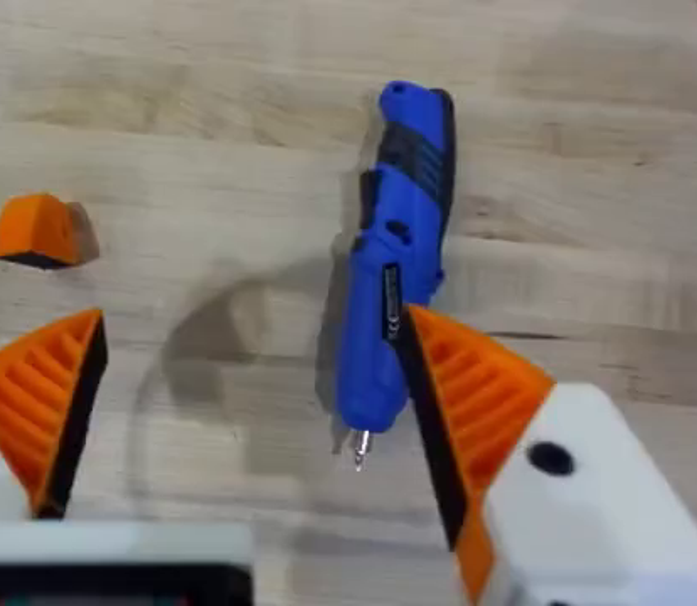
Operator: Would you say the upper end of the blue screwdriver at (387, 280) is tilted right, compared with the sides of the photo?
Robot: Yes.
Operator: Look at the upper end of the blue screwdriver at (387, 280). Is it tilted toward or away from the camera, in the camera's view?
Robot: Away.
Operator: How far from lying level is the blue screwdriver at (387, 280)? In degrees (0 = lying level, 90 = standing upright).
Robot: 2 degrees.
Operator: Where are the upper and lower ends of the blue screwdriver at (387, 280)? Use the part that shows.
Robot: (428, 84) and (347, 467)
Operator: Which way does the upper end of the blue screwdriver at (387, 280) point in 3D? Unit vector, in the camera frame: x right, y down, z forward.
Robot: x=0.21, y=-0.97, z=0.09
